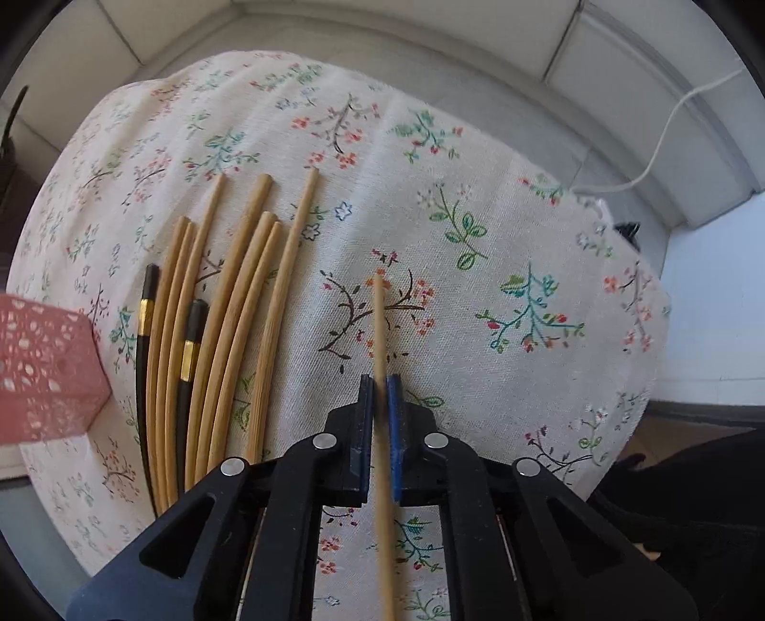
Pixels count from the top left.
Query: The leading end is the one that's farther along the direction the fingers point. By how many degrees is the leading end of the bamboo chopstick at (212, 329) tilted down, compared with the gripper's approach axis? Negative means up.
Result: -66
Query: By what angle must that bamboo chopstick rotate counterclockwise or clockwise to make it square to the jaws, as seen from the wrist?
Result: turn it 15 degrees counterclockwise
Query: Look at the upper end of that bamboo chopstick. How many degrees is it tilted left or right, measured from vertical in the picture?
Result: 14 degrees right
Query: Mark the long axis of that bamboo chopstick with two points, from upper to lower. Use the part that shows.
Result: (269, 175) and (188, 490)
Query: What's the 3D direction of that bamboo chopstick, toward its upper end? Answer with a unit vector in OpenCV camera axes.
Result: x=0.25, y=-0.96, z=0.16
